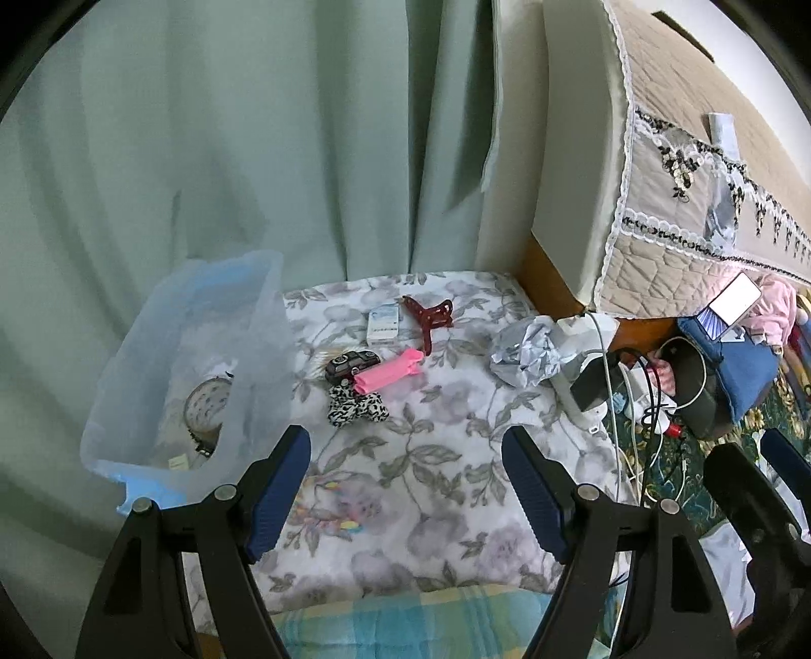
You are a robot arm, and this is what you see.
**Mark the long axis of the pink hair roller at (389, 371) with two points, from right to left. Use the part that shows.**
(423, 354) and (354, 388)

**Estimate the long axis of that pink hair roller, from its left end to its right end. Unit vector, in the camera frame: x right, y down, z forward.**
[0.64, -0.24, 0.73]

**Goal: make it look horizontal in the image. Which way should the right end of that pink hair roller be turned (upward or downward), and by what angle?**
Turn it 26 deg down

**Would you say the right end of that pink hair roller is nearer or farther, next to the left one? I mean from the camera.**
Farther

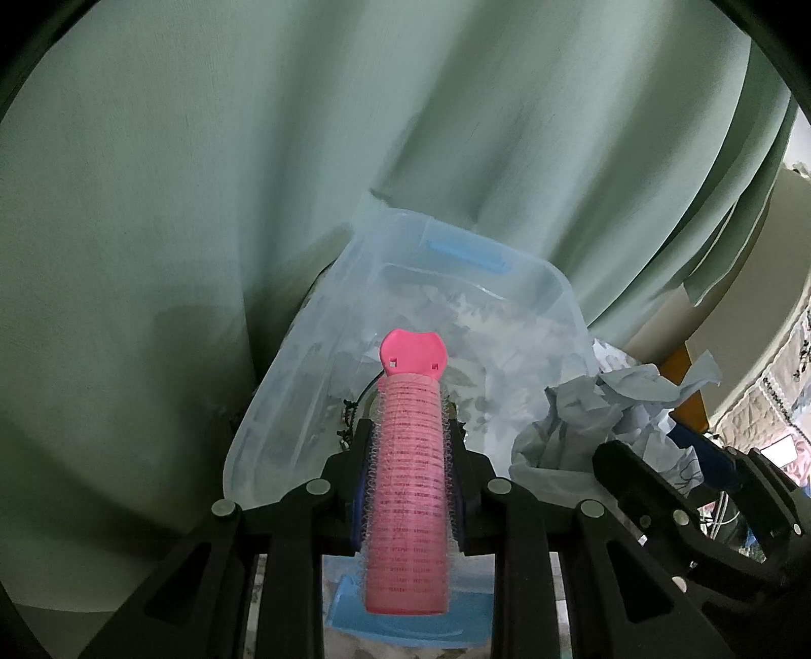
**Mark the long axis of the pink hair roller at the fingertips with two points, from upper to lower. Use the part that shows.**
(413, 329) and (405, 615)

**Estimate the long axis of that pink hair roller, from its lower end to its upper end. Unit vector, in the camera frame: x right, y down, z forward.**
[0.03, -0.63, 0.77]

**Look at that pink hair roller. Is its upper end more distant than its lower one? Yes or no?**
Yes

